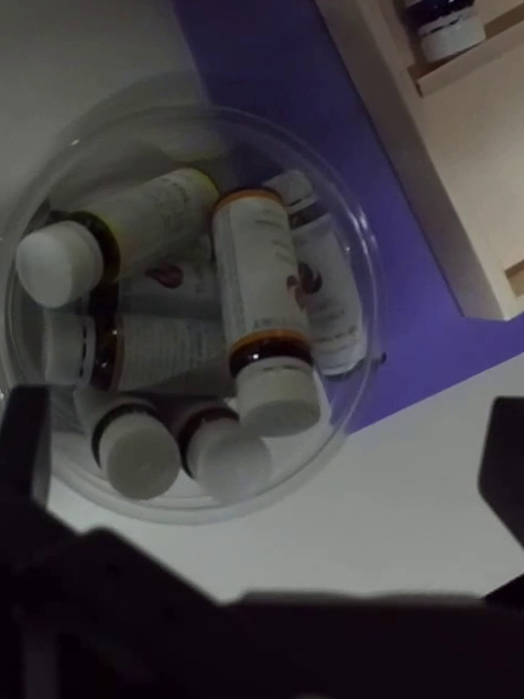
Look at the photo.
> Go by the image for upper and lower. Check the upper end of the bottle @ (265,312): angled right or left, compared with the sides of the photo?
Left
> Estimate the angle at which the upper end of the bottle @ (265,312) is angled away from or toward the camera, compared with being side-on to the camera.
34 degrees away
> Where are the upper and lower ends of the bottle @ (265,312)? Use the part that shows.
(247,189) and (284,436)
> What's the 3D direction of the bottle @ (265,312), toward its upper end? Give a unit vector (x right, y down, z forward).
[-0.12, -0.85, 0.51]
